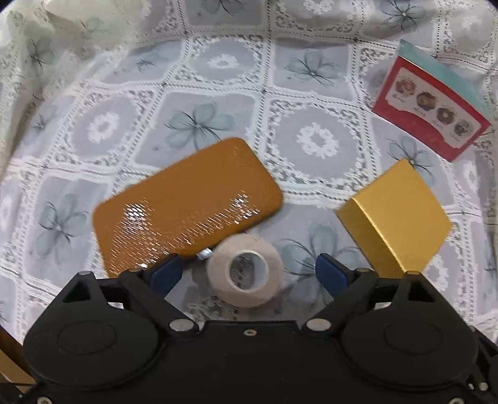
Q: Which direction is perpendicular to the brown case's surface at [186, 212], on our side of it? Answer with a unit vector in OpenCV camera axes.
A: [0.04, -0.40, -0.92]
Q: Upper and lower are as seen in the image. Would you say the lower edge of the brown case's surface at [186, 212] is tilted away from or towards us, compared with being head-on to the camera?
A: Towards us
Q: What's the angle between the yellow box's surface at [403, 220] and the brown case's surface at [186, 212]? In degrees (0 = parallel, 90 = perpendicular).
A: 1 degree
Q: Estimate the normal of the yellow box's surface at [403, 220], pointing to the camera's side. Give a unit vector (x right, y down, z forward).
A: [0.03, -0.41, -0.91]
